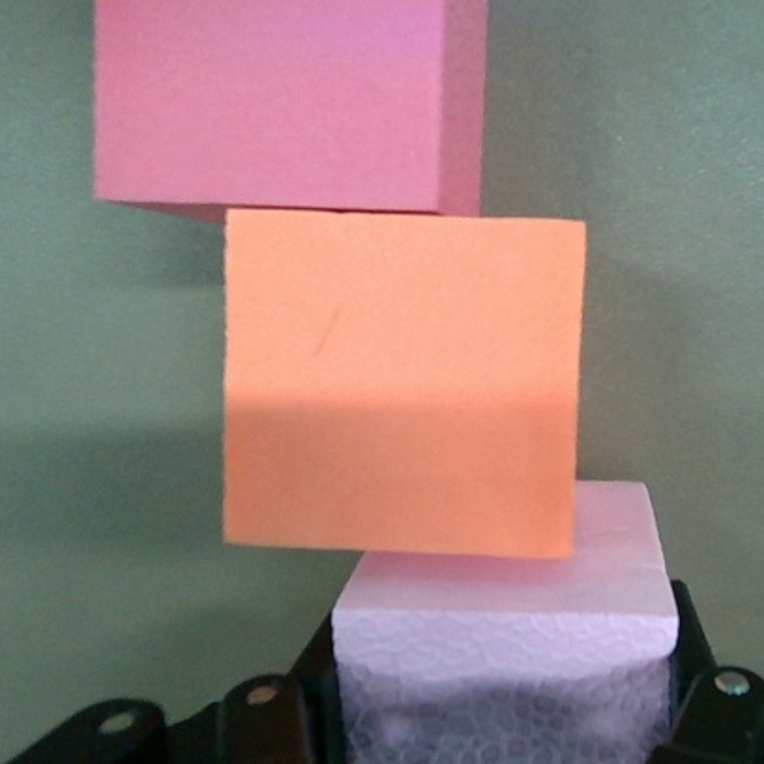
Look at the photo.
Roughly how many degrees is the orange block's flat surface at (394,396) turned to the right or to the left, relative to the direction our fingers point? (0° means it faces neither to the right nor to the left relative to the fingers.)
0 degrees

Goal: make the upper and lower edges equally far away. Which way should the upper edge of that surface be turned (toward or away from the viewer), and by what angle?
Turn it 8 degrees away from the viewer

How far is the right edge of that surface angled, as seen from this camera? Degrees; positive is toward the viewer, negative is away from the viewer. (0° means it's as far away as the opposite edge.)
13

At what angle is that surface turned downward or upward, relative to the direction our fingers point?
3 degrees upward

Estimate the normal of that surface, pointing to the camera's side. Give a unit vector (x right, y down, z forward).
[-0.23, 0.11, -0.97]

